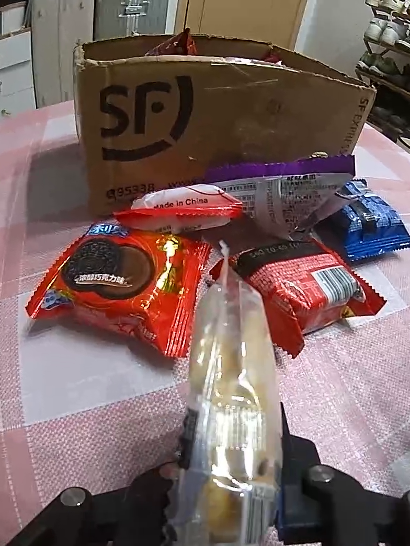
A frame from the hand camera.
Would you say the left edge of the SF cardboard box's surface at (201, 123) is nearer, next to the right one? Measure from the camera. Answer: Yes.
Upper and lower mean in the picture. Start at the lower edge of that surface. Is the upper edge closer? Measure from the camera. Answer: Yes.
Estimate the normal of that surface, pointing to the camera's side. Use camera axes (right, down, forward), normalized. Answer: [0.30, 0.70, -0.65]
